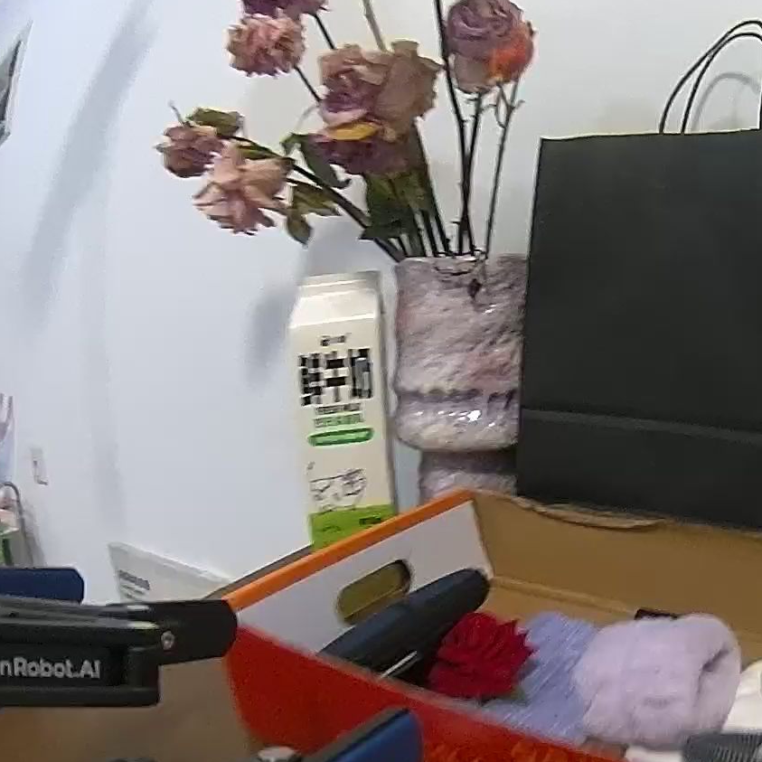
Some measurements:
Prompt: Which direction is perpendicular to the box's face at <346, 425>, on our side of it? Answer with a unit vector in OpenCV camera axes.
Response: (-0.10, 0.09, -0.99)

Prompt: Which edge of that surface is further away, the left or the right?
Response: the left edge

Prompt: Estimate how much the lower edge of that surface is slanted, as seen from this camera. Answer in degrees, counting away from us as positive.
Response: 9

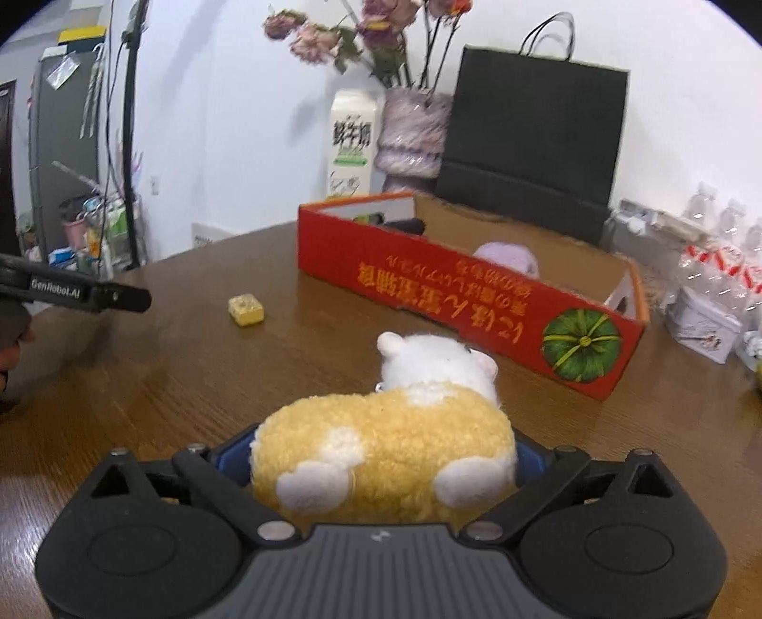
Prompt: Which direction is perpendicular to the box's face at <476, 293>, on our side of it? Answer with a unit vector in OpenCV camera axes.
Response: (-0.59, 0.35, -0.73)

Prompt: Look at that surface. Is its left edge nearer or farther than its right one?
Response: farther

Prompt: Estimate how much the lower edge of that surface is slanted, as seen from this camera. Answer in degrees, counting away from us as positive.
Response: 20

